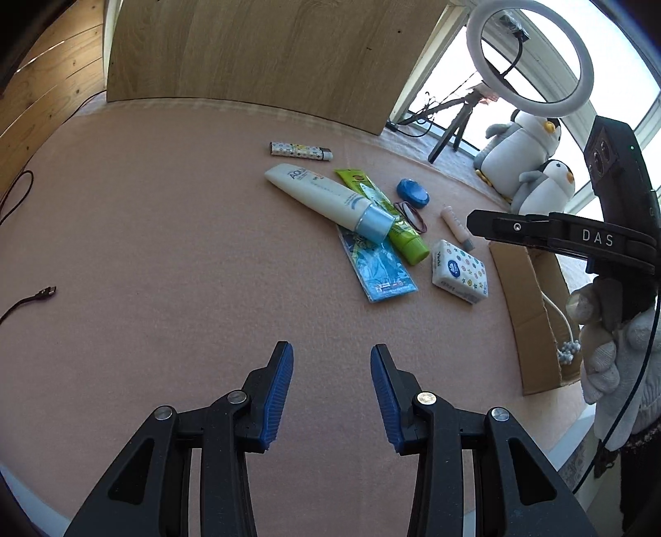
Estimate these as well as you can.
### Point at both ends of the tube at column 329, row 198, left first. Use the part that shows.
column 269, row 166 and column 387, row 233

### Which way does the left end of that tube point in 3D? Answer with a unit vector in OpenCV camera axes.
(-0.83, -0.54, 0.14)

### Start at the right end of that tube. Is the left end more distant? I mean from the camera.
yes

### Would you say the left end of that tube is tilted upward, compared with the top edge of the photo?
yes

